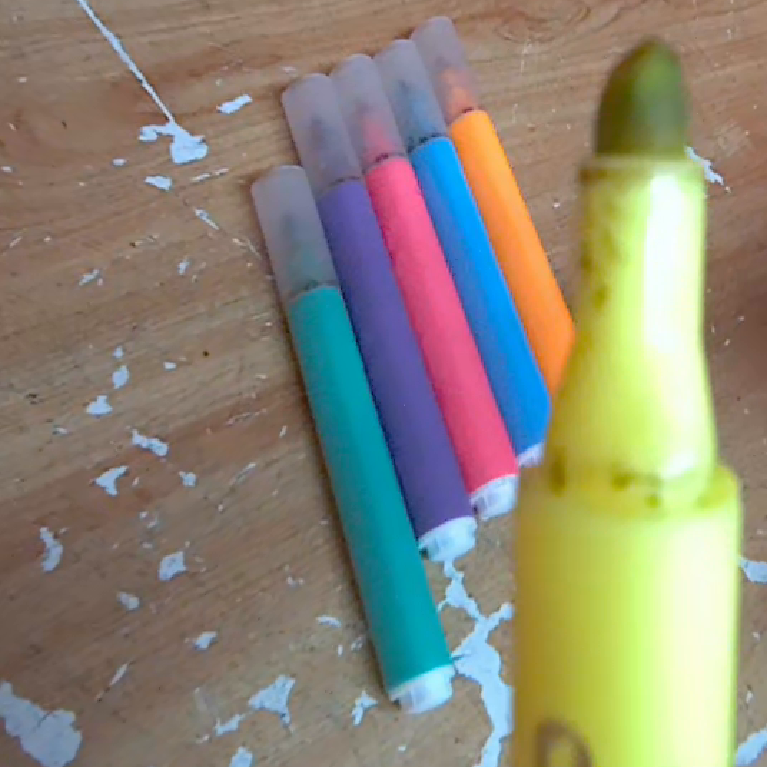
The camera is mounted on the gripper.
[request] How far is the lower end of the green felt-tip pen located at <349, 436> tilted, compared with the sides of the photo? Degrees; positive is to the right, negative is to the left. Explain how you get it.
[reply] Ends: lower <428, 709>; upper <273, 169>
Result: 16
